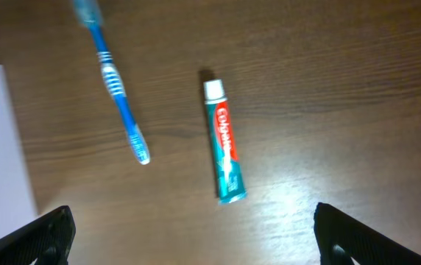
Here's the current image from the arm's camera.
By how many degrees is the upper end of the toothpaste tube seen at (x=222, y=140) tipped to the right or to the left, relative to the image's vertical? 10° to the left.
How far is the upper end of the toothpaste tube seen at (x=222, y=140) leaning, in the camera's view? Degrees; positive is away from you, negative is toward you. -21
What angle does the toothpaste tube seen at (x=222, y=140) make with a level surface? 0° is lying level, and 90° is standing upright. 3°.
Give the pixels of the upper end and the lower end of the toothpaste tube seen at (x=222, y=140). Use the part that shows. (x=212, y=80) and (x=233, y=202)
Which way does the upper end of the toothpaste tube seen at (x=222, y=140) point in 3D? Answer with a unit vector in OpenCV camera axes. (-0.18, -0.94, -0.30)
